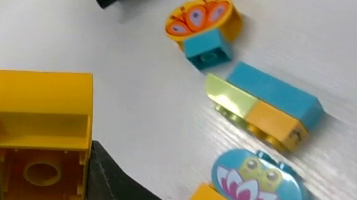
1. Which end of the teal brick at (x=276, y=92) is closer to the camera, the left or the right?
Right
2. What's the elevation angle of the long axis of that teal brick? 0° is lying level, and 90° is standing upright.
1 deg
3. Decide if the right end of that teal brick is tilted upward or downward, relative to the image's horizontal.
Down
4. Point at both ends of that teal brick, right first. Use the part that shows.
(x=322, y=117) and (x=233, y=69)
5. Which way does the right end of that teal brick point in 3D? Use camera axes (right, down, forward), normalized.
x=0.70, y=0.50, z=-0.52
